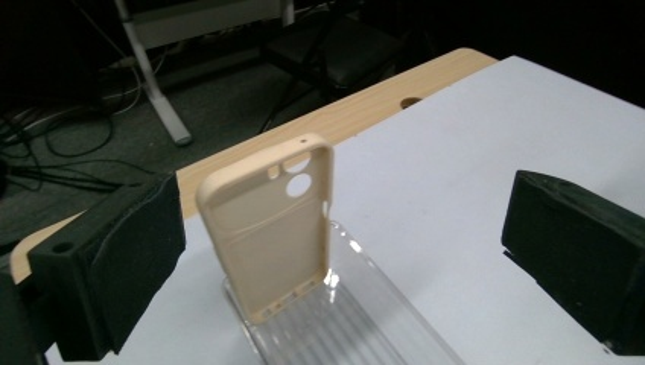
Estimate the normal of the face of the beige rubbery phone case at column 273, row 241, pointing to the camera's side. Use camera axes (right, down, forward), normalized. (0.57, 0.59, -0.57)
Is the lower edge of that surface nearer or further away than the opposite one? further away
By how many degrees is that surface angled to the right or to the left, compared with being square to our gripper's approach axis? right by 38°
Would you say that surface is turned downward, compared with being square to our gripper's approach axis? yes
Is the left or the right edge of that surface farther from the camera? right
